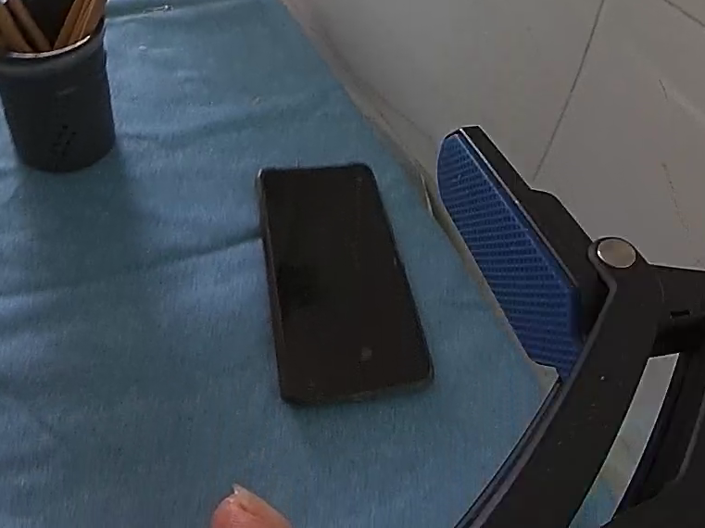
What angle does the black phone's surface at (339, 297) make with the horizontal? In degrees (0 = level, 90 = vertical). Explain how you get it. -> Normal (right, down, forward): x=0.16, y=-0.55, z=-0.82
Up: x=0.16, y=-0.56, z=-0.81
Result: 1°
